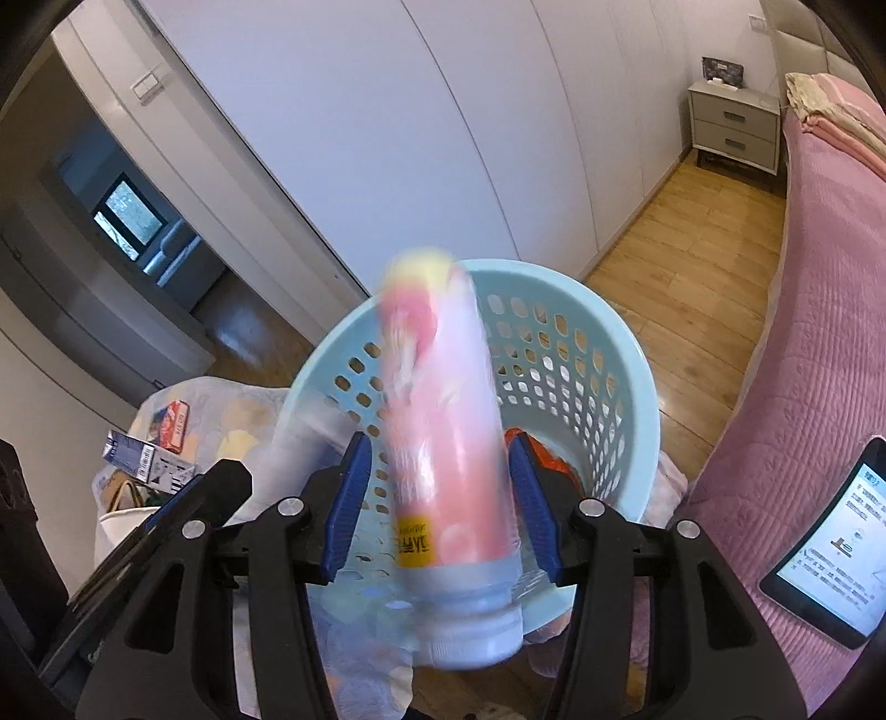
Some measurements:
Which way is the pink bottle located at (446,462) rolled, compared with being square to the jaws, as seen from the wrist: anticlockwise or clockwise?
anticlockwise

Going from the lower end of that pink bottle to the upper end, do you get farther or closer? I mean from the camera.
farther

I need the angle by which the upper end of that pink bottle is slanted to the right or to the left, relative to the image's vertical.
left by 8°

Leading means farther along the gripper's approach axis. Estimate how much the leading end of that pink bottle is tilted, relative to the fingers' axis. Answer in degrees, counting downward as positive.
-51

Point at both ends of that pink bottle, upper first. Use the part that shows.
(419,251) and (476,667)

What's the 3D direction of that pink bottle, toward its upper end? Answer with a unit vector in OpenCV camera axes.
[-0.13, -0.90, 0.41]

